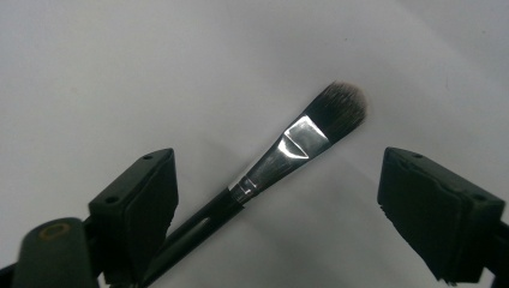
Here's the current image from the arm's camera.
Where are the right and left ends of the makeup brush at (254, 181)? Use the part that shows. (360, 91) and (138, 279)
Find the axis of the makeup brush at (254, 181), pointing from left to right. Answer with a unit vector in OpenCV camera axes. (0.76, -0.65, -0.06)
